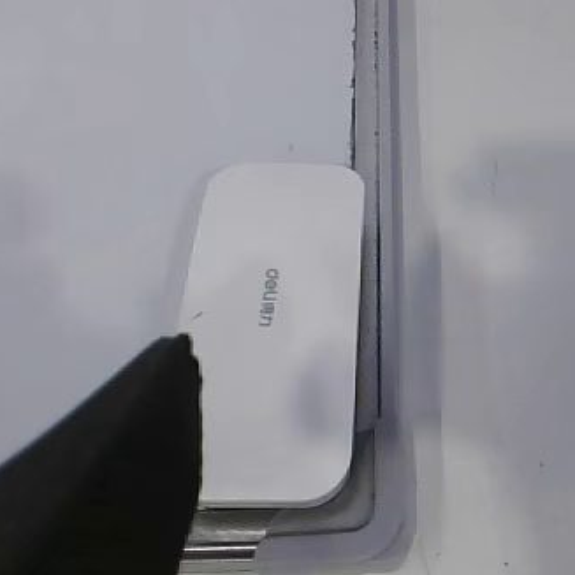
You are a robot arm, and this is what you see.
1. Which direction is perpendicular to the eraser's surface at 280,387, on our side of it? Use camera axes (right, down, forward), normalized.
[-0.10, -0.42, -0.90]
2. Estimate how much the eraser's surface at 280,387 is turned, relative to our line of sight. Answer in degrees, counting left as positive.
6
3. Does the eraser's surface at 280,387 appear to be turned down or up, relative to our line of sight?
Up
